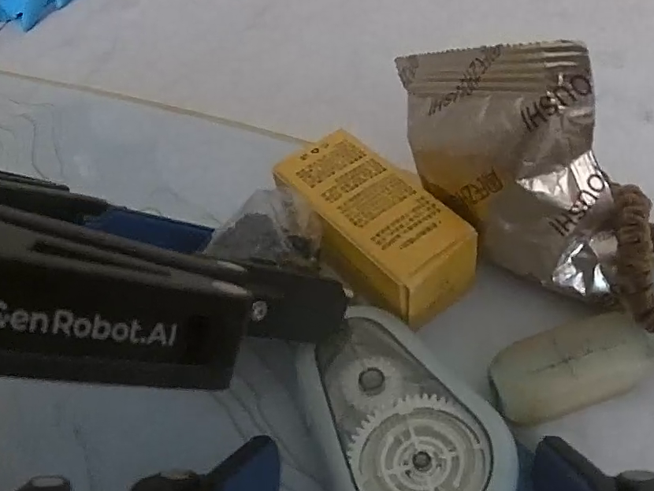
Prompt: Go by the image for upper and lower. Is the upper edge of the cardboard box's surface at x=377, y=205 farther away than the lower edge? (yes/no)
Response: Yes

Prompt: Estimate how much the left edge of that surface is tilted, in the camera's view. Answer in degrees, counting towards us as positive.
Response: -8

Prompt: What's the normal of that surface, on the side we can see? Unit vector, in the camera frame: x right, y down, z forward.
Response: (-0.17, -0.64, -0.75)

